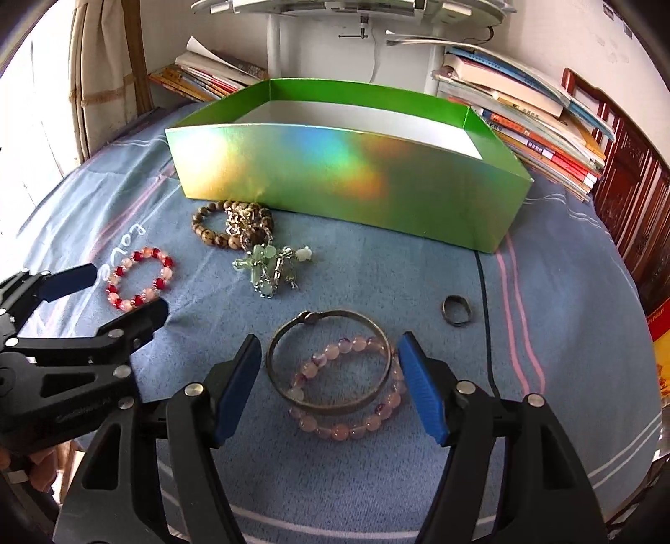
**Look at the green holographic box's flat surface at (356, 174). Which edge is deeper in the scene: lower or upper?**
The lower edge.

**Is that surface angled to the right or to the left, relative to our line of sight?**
To the left.

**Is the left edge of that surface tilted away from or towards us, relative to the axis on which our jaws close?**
Away from us.

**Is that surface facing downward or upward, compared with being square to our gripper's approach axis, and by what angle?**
Downward by 37°.

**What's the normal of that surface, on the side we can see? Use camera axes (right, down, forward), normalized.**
x=-0.22, y=0.77, z=-0.60

